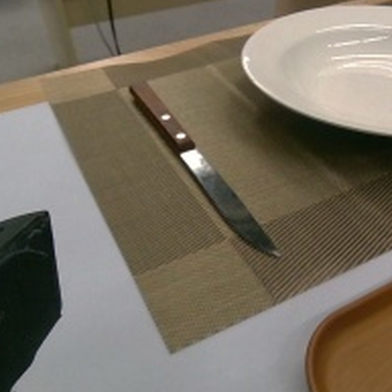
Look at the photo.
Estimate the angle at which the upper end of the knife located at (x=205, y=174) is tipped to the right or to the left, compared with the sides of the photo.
38° to the left
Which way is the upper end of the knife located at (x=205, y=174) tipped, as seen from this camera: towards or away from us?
away from us
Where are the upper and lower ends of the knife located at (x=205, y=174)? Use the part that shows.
(x=134, y=83) and (x=273, y=259)
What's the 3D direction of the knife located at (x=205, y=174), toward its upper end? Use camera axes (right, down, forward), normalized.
x=-0.45, y=-0.61, z=0.65
